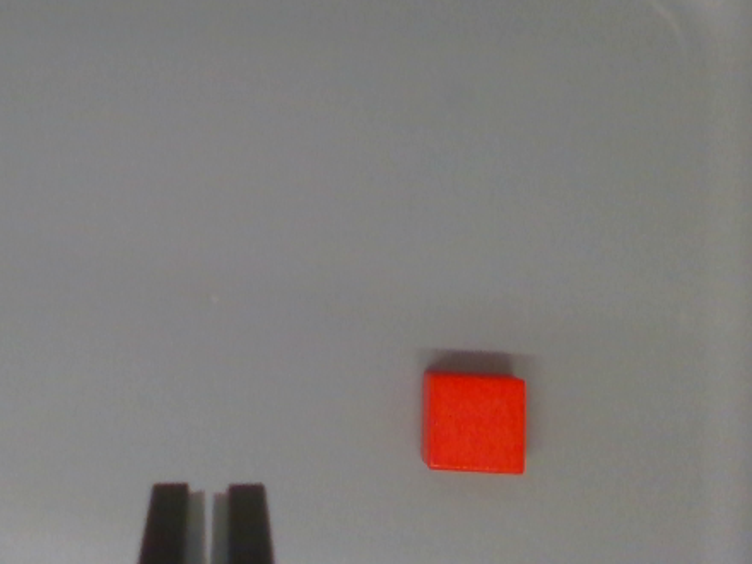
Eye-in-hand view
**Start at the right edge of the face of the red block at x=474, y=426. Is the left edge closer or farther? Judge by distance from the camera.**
closer

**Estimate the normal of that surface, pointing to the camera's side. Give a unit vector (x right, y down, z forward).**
(0.14, -0.05, -0.99)

